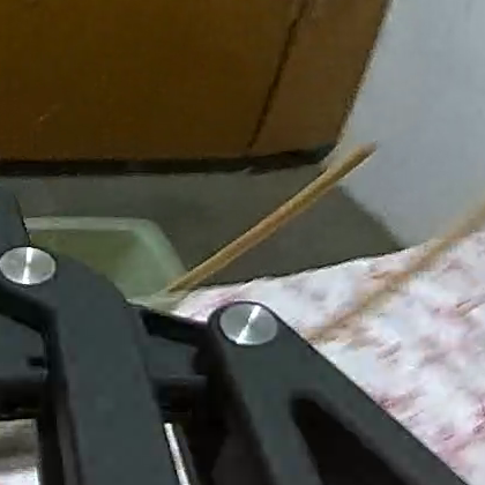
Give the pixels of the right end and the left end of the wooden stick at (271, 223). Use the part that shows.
(373, 142) and (164, 297)
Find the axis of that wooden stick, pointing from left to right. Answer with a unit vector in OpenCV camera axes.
(0.68, -0.46, -0.56)
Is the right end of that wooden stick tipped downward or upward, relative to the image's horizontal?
up
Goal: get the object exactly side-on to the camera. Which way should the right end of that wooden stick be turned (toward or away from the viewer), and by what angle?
turn it away from the viewer by 33°
